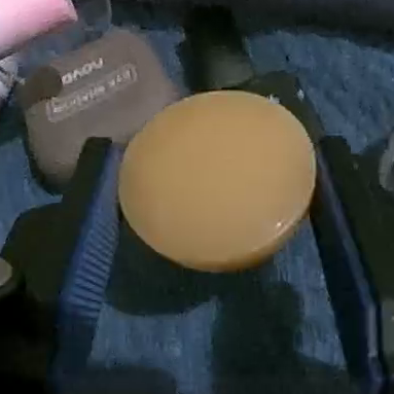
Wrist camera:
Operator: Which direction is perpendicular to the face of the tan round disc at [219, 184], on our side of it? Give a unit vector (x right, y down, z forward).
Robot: (-0.22, -0.38, -0.90)
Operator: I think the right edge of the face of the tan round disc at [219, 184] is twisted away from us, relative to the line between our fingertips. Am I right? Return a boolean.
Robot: False
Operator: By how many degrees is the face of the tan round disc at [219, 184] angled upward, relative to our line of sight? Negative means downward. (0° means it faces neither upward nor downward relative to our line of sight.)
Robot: 24
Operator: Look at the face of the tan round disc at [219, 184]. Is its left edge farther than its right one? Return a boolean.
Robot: True
